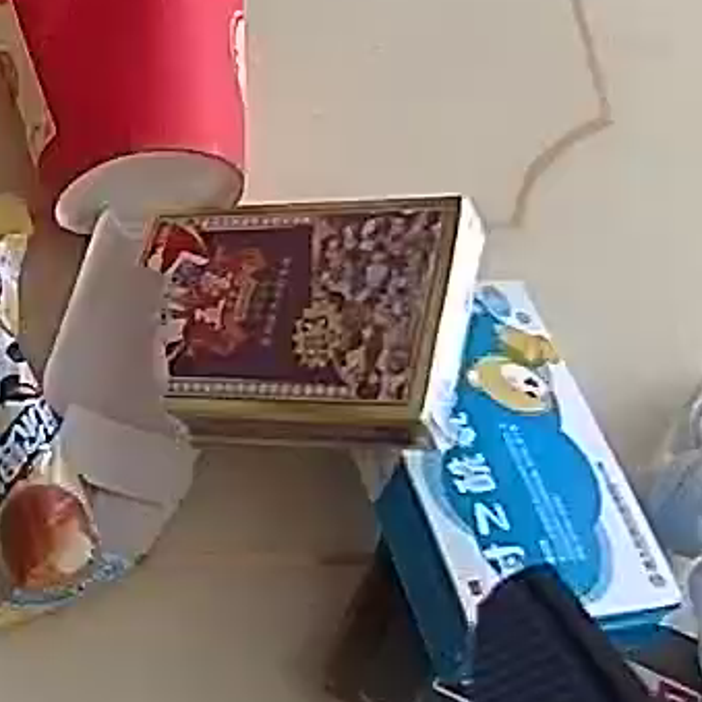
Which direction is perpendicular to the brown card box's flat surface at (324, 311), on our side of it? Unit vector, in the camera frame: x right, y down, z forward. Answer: [-0.33, -0.48, -0.81]
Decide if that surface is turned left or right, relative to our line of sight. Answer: left
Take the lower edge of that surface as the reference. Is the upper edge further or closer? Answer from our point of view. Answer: further
